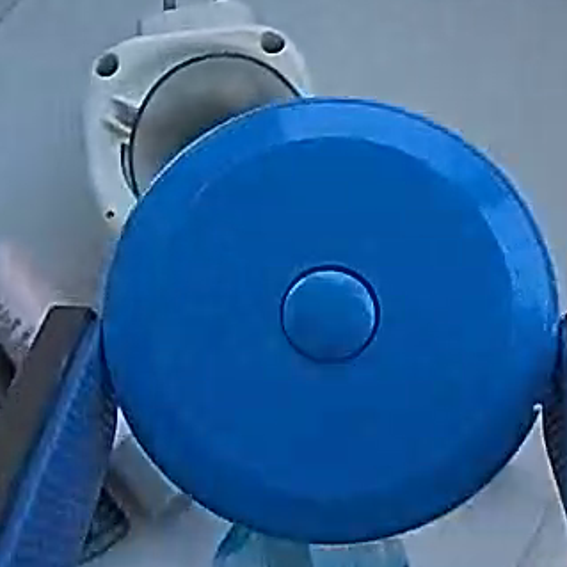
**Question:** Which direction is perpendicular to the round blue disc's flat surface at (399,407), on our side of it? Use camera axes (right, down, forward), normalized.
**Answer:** x=-0.05, y=-0.05, z=-1.00

